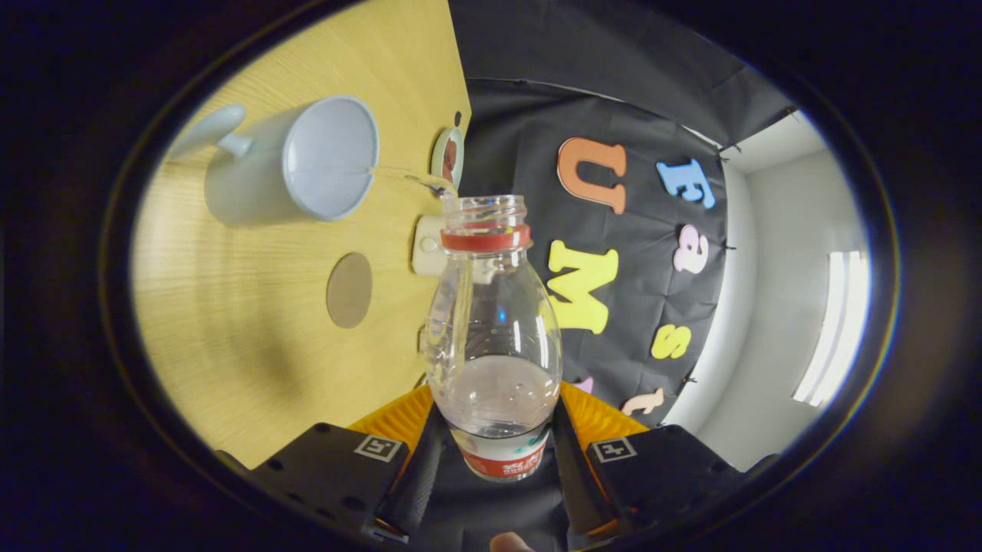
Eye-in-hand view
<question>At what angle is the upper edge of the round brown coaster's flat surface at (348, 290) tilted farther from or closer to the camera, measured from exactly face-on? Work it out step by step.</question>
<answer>Normal (right, down, forward): (1.00, 0.05, -0.06)
Result: 6° closer</answer>
